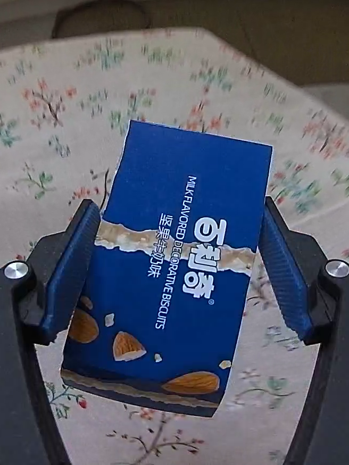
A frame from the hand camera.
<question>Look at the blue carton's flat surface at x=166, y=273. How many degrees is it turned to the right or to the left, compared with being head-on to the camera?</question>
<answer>to the left by 1 degree</answer>
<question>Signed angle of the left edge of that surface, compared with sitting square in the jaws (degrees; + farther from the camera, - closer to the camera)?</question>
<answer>0</answer>
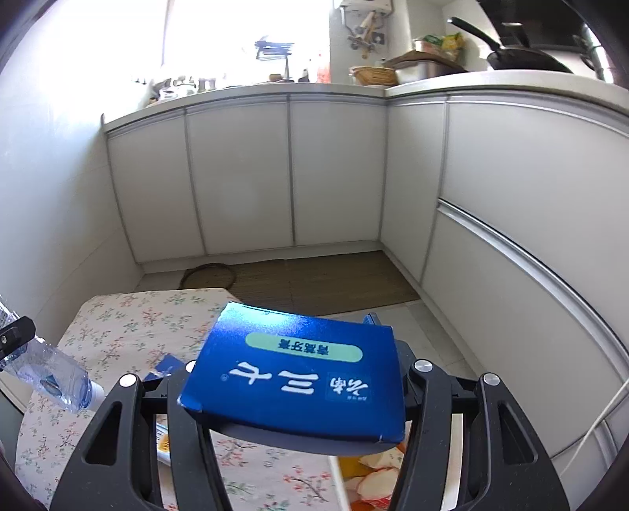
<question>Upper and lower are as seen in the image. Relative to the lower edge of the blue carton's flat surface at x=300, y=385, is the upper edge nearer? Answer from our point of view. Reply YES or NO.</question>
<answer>NO</answer>
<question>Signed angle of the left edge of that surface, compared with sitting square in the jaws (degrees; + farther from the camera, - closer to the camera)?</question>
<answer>-5</answer>
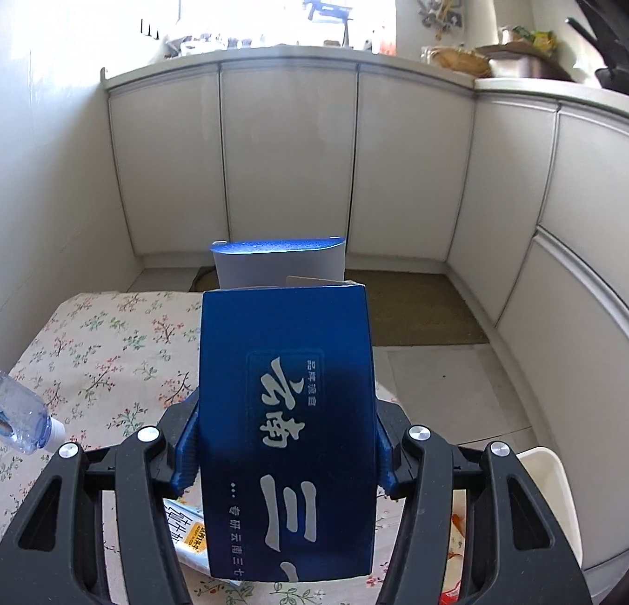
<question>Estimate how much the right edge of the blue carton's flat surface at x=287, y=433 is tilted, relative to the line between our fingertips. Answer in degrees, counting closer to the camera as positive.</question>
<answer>5</answer>
